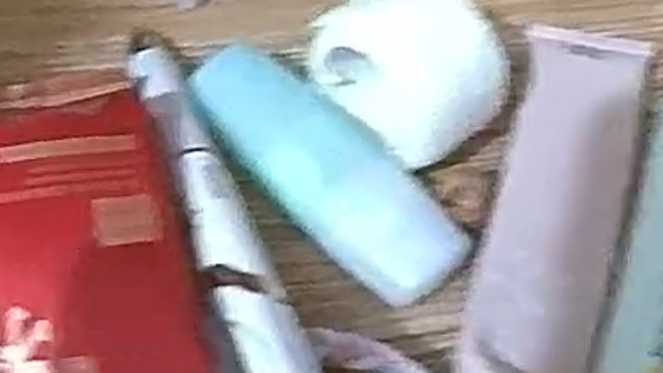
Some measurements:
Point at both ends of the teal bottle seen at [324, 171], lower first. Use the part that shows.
[440, 289] and [209, 50]
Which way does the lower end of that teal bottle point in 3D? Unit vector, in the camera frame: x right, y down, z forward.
[0.66, 0.69, -0.32]
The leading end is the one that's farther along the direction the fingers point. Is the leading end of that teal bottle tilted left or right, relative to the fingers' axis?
left
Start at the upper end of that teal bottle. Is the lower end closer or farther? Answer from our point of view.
closer
